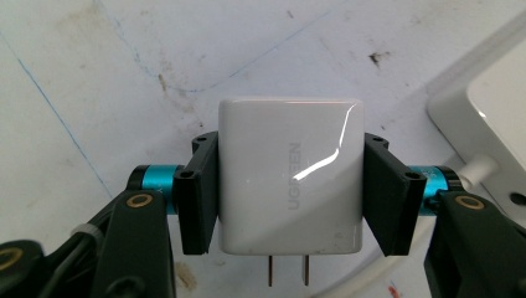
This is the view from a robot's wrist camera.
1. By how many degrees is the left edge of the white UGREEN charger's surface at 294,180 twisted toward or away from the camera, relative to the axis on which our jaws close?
0°
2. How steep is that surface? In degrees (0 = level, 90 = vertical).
10°
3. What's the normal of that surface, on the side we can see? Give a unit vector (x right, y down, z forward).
[-0.01, 0.02, -1.00]
